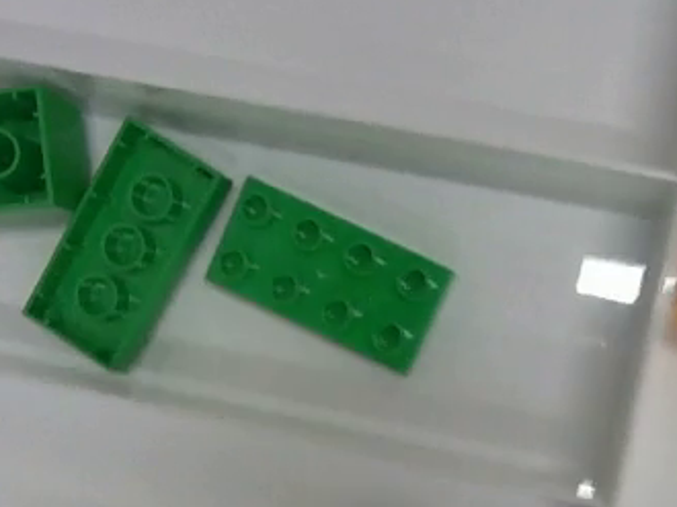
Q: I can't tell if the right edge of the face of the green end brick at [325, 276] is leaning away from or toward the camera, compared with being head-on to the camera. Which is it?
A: Toward the camera.
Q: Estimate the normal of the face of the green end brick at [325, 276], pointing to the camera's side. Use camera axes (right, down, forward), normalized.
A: (-0.26, -0.11, -0.96)
